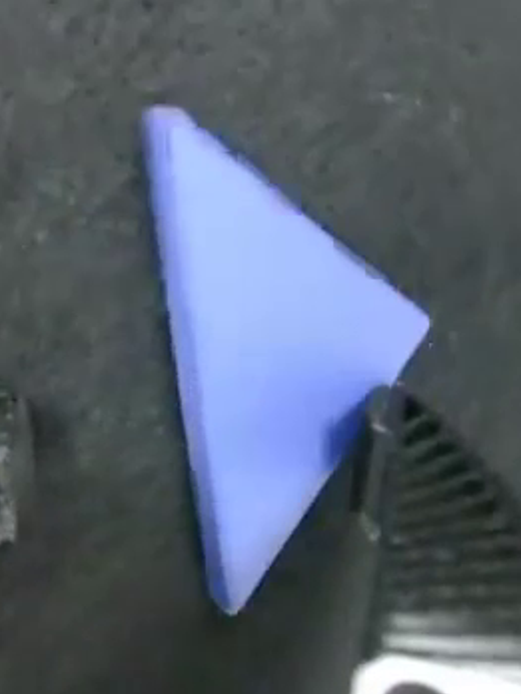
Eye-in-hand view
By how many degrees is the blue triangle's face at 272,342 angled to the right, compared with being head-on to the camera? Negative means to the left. 29
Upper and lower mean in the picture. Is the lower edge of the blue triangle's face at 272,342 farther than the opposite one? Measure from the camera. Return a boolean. true
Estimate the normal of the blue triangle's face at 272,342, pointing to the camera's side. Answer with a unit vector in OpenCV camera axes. x=0.45, y=0.28, z=-0.85
